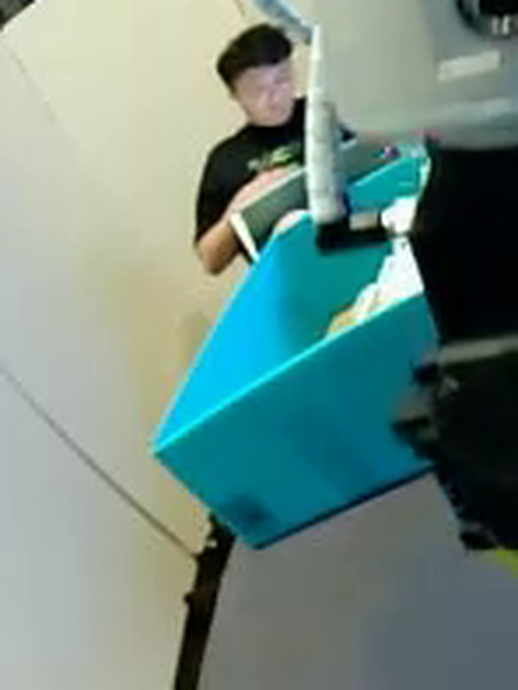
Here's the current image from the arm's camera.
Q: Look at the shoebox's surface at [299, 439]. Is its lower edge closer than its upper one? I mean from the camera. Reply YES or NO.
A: NO
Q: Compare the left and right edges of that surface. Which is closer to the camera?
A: The right edge.
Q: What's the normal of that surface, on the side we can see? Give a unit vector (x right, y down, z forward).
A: x=-0.27, y=0.59, z=-0.76
